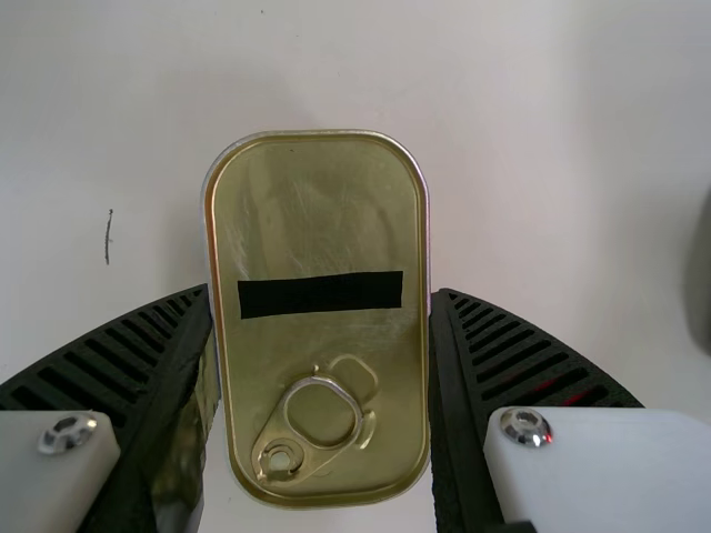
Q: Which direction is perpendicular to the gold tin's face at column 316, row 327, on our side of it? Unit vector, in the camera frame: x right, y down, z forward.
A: [0.08, 0.10, -0.99]
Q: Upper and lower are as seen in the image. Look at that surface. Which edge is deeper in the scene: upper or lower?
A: lower
